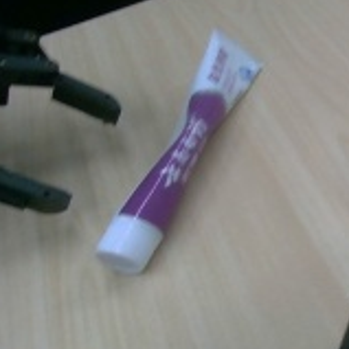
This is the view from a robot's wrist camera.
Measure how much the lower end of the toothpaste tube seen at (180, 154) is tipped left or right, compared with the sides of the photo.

Left by 29 degrees.

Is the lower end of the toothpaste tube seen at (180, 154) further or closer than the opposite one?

Closer.

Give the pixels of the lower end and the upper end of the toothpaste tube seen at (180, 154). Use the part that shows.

(116, 270) and (241, 45)

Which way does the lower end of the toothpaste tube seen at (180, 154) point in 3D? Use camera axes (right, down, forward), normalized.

(-0.39, 0.79, -0.47)

